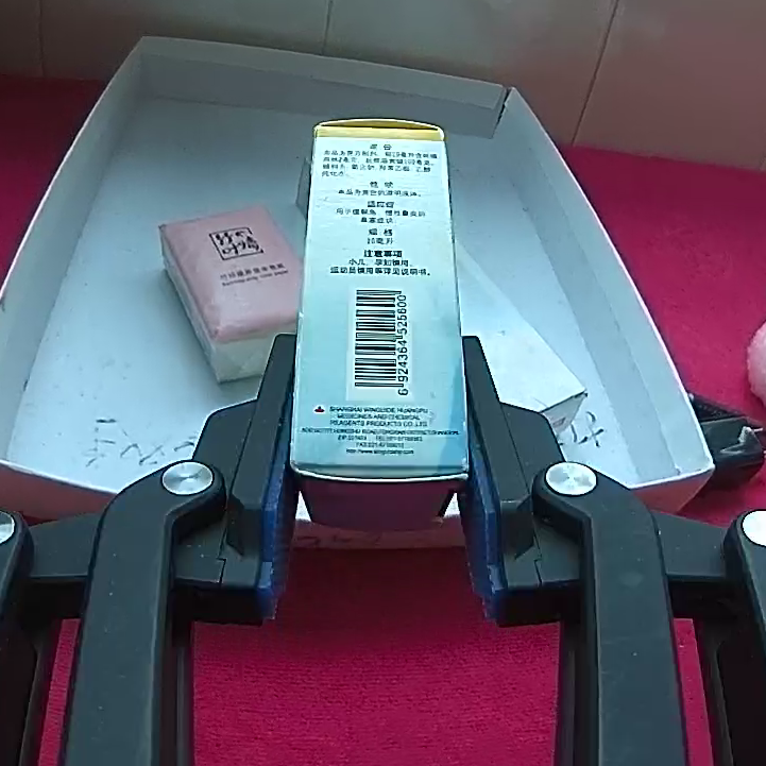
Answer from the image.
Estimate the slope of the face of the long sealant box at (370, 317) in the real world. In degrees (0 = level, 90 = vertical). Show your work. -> Normal (right, down, forward): (0.04, -0.38, -0.92)
Up: (0.20, -0.62, -0.76)
Result: 19 degrees
